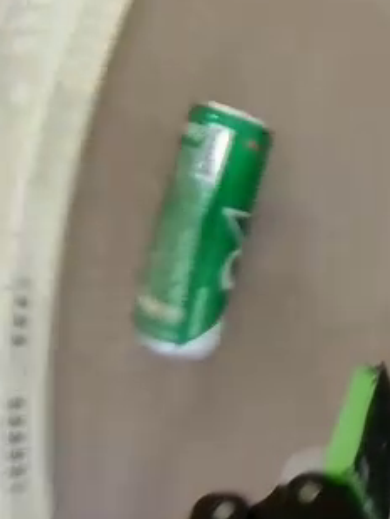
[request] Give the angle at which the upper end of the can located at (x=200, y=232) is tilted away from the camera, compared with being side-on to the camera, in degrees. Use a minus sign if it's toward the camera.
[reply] -7
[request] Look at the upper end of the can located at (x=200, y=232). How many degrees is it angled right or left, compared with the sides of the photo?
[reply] right by 15 deg
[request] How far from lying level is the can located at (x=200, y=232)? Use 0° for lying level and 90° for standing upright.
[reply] 2 deg
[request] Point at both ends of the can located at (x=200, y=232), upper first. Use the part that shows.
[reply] (x=238, y=109) and (x=171, y=357)
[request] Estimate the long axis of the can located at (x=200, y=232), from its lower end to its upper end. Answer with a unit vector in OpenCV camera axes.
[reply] [0.27, -0.95, -0.15]
